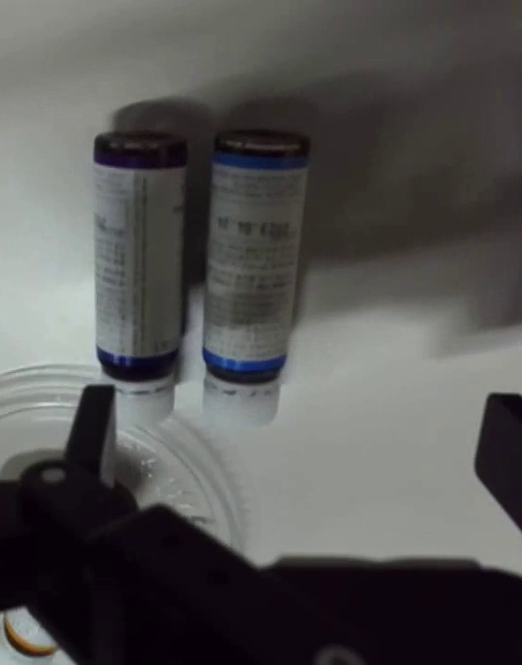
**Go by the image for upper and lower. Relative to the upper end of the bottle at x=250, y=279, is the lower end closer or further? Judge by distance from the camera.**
further

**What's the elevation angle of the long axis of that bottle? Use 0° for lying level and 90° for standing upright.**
2 deg

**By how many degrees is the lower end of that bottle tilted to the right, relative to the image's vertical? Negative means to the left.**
-5

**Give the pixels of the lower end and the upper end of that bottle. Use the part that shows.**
x=239, y=423 and x=263, y=130

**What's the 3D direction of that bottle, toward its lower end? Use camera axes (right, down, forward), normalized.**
(-0.08, 0.91, 0.41)

